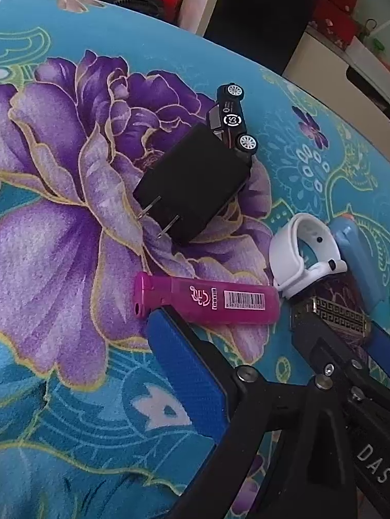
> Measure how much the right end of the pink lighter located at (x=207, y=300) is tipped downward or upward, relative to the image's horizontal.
9° down
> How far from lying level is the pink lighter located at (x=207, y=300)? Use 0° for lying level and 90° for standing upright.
2°
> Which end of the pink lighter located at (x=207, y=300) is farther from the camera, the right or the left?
Right
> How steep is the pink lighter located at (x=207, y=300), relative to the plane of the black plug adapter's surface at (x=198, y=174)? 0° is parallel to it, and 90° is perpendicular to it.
1°
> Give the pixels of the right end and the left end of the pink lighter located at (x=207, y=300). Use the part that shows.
(x=279, y=310) and (x=133, y=287)
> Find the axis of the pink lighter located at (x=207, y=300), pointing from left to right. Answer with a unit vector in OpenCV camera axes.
[0.88, 0.18, 0.44]
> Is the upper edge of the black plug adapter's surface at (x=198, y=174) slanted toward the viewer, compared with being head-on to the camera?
No
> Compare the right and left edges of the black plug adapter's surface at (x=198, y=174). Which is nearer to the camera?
Left
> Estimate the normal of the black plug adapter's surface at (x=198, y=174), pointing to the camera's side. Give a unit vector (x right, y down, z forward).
[0.46, -0.28, -0.84]
